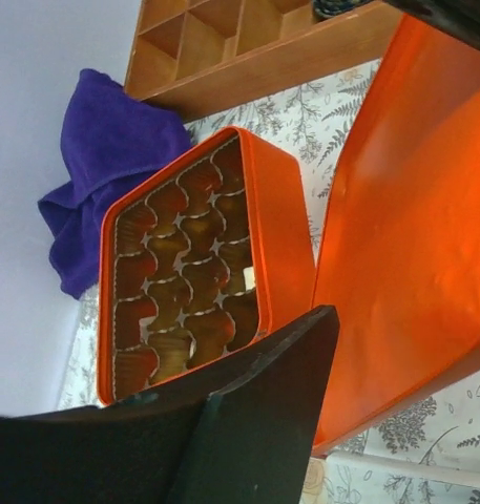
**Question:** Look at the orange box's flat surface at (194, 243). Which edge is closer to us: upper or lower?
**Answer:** lower

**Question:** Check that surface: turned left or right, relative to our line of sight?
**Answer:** left

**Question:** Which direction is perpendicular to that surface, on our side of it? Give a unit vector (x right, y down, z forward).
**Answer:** (-0.75, -0.18, -0.63)

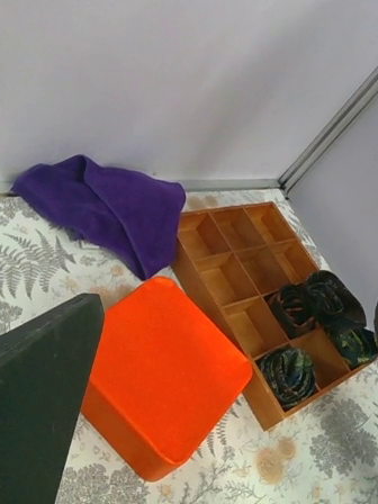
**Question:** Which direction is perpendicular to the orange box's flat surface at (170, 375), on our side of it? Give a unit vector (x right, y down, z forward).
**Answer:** (0.45, -0.57, -0.69)

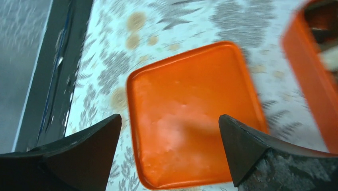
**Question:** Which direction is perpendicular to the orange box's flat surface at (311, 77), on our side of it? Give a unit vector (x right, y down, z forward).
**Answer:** (-0.92, 0.28, 0.26)

